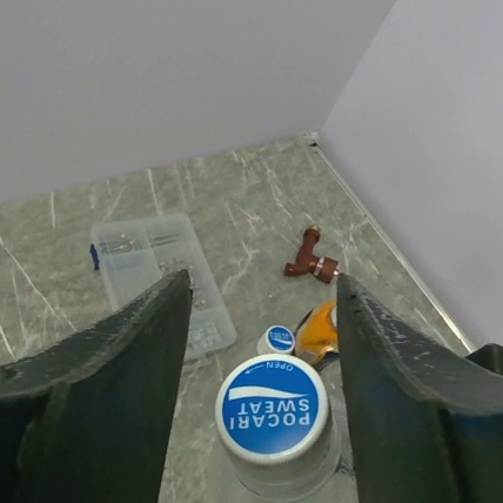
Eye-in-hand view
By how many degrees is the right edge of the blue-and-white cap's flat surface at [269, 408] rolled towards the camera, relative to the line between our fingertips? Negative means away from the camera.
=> 9
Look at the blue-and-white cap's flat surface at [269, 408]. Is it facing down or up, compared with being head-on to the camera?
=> up
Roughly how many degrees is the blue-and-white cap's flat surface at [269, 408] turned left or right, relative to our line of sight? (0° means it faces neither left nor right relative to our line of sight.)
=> 11° left
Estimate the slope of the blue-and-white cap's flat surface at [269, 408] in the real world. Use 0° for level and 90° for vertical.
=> 31°
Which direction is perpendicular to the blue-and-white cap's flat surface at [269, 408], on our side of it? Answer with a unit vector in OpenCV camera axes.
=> (-0.21, -0.59, -0.78)
